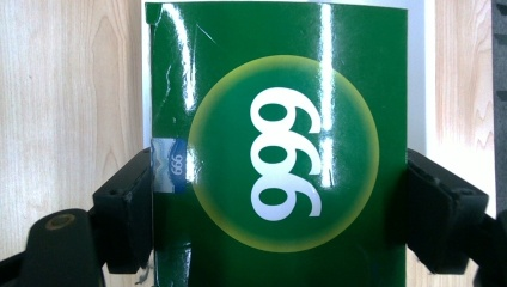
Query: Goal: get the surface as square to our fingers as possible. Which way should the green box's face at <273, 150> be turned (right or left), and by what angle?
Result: turn it left by 2°
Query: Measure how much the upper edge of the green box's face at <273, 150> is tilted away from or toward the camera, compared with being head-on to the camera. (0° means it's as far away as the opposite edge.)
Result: toward the camera by 4°
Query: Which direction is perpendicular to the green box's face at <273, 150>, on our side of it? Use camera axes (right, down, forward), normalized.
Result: x=0.04, y=0.04, z=-1.00
